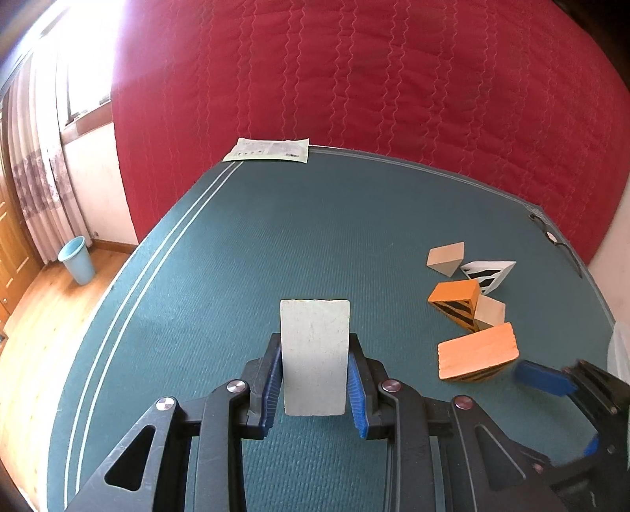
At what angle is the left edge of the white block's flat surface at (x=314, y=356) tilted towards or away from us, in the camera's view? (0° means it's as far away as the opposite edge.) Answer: Towards us by 3 degrees.
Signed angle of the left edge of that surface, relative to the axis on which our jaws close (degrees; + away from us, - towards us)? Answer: -3
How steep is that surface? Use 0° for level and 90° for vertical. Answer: 46 degrees.
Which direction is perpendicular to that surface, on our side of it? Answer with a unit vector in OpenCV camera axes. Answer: x=0.05, y=-0.02, z=-1.00
